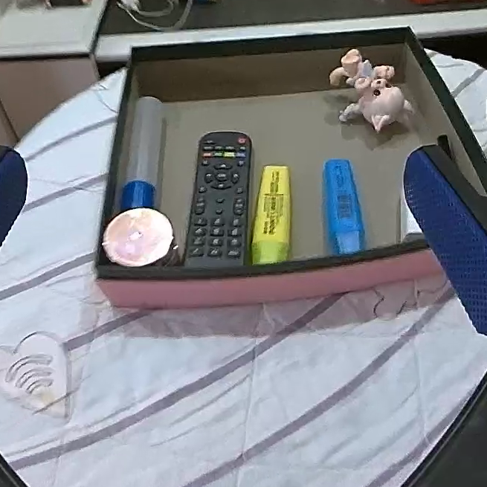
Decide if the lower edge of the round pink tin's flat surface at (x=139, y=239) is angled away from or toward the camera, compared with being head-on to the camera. Toward the camera
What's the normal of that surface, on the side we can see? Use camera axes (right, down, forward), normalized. (-0.02, -0.46, -0.89)
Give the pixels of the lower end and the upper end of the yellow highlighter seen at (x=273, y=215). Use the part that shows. (x=268, y=265) and (x=277, y=165)
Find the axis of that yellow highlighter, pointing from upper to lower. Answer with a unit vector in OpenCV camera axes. (-0.11, 0.86, -0.50)
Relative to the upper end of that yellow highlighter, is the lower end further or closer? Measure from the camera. Closer
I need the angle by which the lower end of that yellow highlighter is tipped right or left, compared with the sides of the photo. Left by 5 degrees
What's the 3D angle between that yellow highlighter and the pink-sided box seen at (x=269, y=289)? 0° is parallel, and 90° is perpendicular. 80 degrees
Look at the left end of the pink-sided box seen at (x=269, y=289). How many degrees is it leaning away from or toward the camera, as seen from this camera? Toward the camera by 4 degrees
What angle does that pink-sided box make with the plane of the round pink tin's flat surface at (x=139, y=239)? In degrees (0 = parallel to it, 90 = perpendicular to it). 0 degrees
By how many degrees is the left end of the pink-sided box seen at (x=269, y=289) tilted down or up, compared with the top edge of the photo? Down by 5 degrees
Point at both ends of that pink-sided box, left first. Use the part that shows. (x=97, y=293) and (x=439, y=260)
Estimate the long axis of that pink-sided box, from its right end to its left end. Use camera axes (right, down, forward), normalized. (-1.00, 0.07, -0.01)
